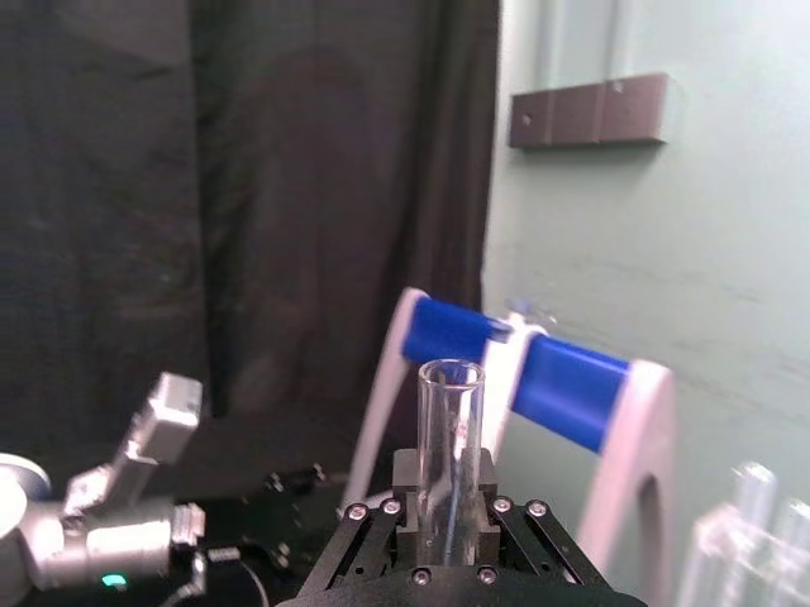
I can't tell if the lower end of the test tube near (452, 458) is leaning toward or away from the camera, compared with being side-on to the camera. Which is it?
away from the camera

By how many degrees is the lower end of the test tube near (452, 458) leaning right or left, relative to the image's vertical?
5 degrees left

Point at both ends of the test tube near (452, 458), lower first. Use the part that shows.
(442, 566) and (462, 360)

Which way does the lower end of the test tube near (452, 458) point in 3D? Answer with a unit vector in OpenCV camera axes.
[-0.08, 0.99, 0.11]

